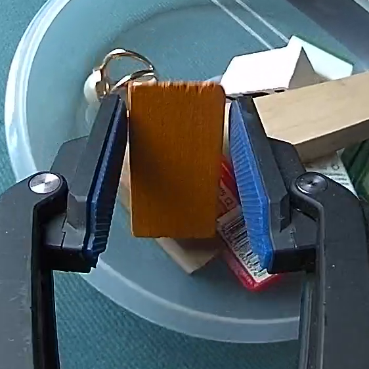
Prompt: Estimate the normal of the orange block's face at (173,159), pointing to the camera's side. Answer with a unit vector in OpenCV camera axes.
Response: x=0.04, y=0.49, z=-0.87

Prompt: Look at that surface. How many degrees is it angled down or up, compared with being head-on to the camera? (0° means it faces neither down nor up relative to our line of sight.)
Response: down by 26°

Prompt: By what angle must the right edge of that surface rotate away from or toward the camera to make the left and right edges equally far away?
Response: turn it toward the camera by 1°

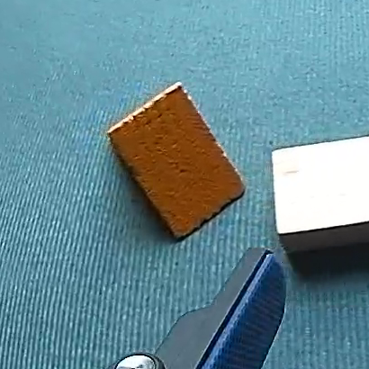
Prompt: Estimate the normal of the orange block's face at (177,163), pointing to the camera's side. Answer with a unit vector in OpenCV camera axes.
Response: x=0.10, y=0.08, z=-0.99

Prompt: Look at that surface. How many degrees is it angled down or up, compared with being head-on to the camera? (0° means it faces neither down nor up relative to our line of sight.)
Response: down by 3°

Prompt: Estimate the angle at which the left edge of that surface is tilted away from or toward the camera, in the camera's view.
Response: toward the camera by 5°

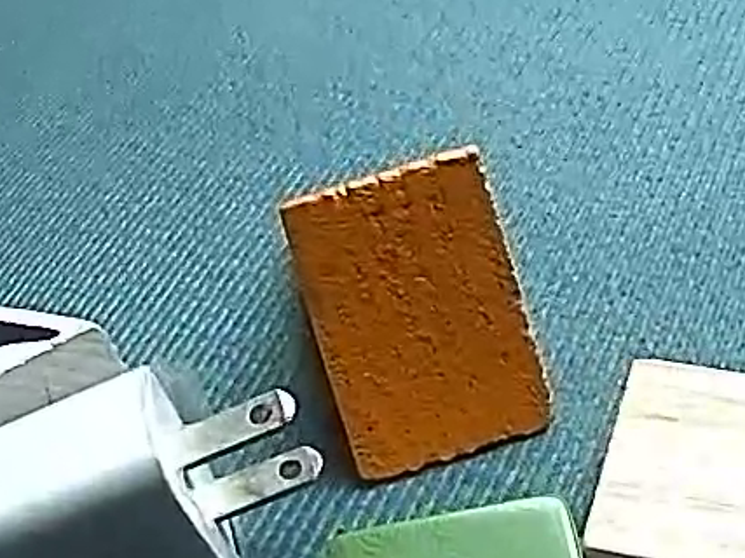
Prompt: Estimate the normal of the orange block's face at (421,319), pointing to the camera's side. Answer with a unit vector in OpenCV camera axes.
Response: x=-0.01, y=-0.02, z=-1.00

